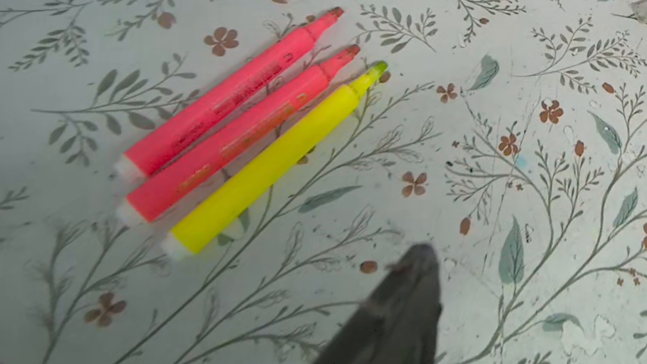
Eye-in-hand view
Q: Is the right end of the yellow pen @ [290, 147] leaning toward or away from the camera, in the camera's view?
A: away
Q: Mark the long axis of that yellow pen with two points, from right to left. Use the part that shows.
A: [384, 63] and [170, 256]
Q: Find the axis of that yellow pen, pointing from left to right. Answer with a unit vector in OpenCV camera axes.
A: (0.70, -0.70, 0.15)
